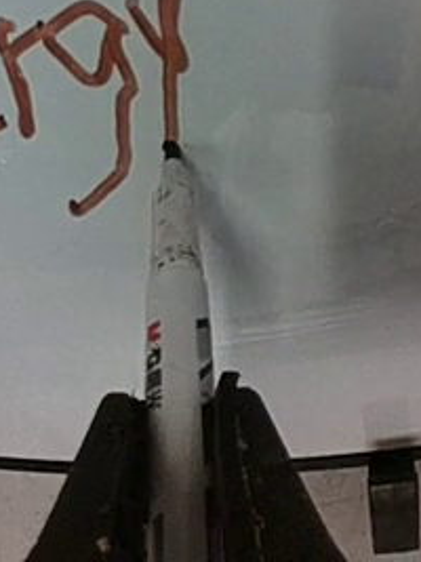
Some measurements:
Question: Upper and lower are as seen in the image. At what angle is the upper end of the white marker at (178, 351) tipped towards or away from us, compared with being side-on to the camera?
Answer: 54 deg away

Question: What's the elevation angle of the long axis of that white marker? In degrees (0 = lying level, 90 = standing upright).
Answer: 33 deg

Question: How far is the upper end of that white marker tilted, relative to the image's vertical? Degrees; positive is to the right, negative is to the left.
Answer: -1

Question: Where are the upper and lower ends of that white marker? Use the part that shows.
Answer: (174, 142) and (182, 561)

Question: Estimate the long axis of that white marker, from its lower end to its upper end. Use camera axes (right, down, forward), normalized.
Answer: [-0.05, -0.59, 0.81]

